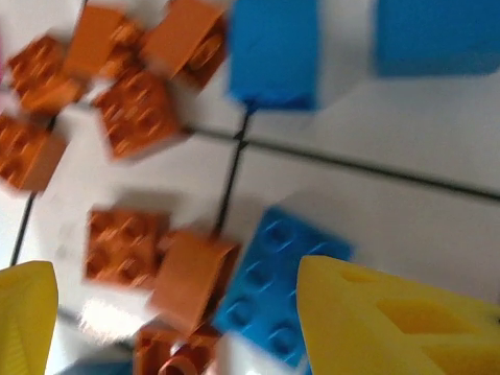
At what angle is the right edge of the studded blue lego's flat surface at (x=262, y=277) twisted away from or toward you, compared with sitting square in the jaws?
toward me by 14°
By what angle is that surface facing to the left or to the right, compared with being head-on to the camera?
to the left by 3°
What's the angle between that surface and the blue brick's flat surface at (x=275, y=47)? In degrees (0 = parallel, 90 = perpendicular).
8°
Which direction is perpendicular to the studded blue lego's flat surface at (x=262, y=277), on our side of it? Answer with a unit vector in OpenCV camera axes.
[-0.07, -0.08, -0.99]
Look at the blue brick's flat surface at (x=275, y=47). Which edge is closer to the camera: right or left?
the right edge
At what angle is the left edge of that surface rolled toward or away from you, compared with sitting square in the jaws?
away from me by 22°
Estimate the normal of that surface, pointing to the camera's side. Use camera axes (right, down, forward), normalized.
[-0.20, -0.03, -0.98]
